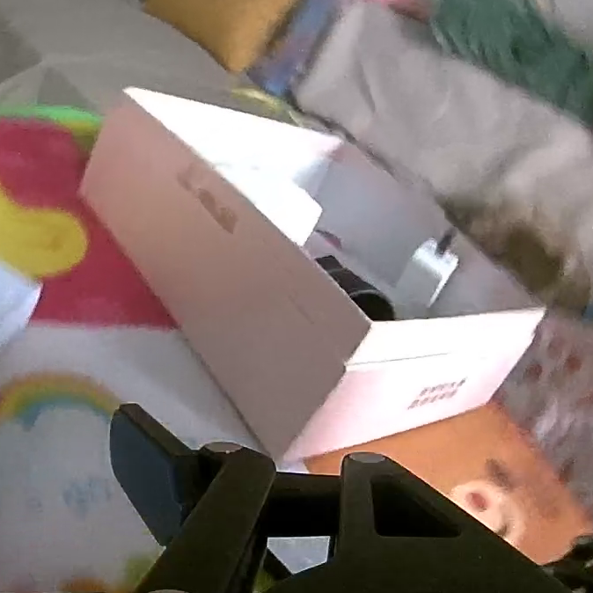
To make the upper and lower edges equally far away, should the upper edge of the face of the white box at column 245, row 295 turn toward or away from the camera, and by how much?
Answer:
turn it 2° toward the camera
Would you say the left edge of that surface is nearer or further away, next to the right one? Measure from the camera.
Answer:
further away
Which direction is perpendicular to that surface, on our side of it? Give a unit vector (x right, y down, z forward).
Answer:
[-0.64, -0.03, -0.77]
